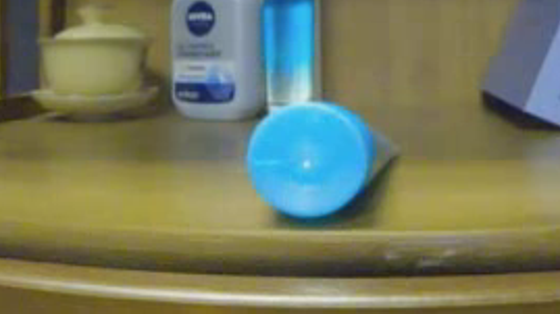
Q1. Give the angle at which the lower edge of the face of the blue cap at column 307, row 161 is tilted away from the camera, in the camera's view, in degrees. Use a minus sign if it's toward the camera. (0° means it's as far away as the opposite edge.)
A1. 4

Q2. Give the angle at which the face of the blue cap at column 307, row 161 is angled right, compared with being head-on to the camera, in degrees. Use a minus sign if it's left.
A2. -4

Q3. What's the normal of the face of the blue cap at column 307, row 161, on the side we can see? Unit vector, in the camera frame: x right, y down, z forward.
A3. [-0.10, 0.06, -0.99]

